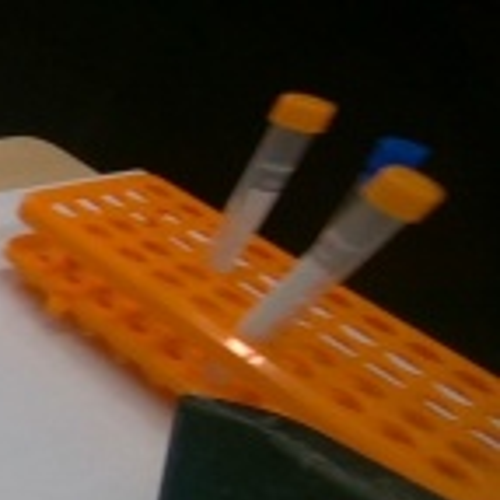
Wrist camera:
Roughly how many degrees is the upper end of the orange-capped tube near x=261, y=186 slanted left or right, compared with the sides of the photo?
29° right

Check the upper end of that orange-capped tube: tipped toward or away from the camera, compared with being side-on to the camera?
Toward the camera

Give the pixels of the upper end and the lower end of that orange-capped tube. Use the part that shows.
x=311, y=95 and x=216, y=267

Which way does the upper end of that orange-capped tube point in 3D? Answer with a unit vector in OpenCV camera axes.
[0.40, -0.87, -0.29]

